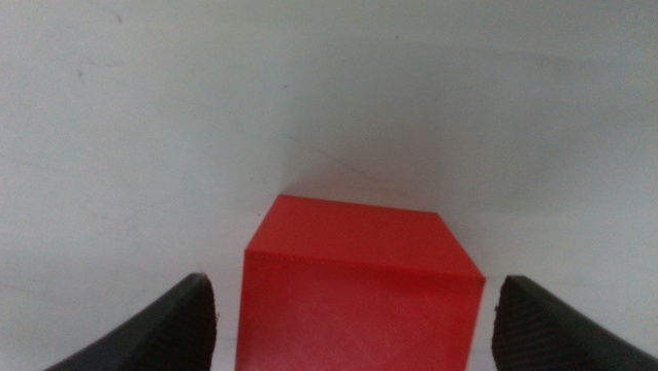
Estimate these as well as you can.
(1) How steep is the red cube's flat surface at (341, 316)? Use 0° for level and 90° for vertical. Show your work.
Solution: Normal (right, down, forward): [0.00, 0.20, -0.98]
Up: [-0.02, 0.24, -0.97]
Result: 3°
